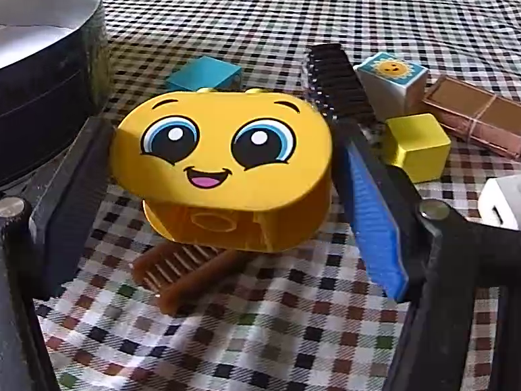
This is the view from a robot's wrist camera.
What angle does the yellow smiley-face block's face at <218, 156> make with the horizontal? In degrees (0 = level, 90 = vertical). 16°
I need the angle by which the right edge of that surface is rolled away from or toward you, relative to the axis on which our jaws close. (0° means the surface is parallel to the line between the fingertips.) toward by 10°
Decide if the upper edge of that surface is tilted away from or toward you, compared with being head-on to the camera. away
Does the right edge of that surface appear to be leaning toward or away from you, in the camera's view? toward
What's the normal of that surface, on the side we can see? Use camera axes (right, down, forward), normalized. (-0.10, -0.46, -0.88)
